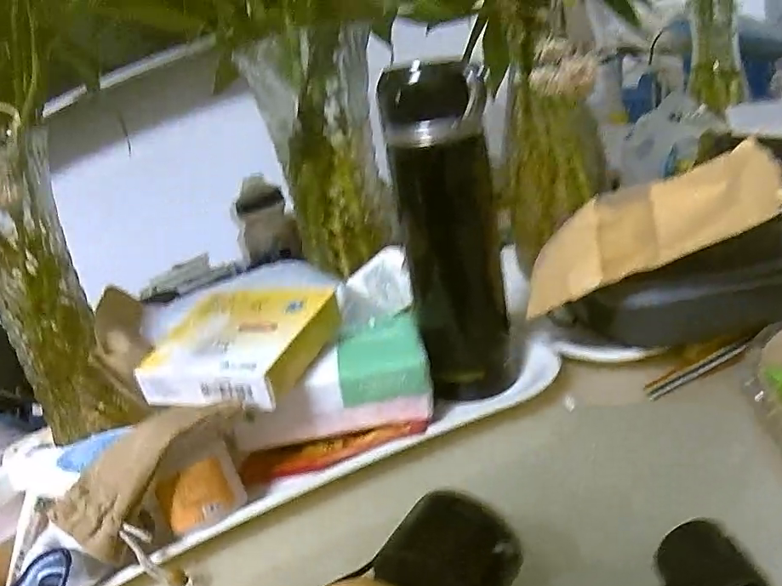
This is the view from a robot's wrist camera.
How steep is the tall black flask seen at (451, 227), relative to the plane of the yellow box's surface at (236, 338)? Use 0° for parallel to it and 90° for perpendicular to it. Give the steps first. Ends: upper (426, 59); lower (477, 399)
Axis, lower to upper (right, down, forward): [-0.20, -0.93, -0.32]
Other normal: [-0.16, -0.87, -0.47]
Result: 80°
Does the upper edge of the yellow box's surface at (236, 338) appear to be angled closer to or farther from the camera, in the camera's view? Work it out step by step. Normal (right, down, forward): [-0.16, -0.87, -0.47]
Result: farther from the camera
